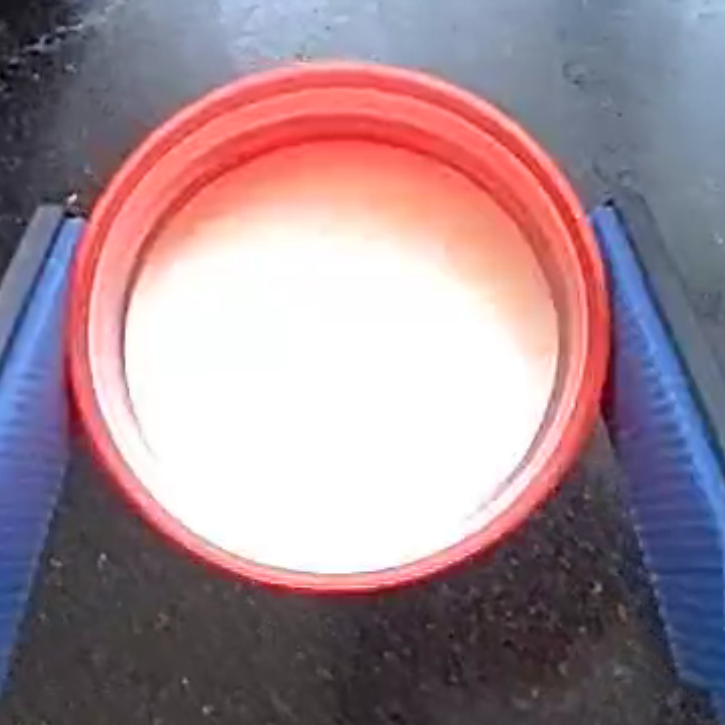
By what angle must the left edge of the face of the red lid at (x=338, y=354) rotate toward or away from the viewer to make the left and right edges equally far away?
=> Turn it 1° toward the viewer.
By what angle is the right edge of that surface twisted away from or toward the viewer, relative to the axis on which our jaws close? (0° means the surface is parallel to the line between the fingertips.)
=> 1° toward the viewer.
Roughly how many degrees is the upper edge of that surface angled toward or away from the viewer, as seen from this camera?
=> 14° away from the viewer.
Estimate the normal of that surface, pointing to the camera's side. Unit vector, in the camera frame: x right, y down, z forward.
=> [0.01, -0.23, -0.97]
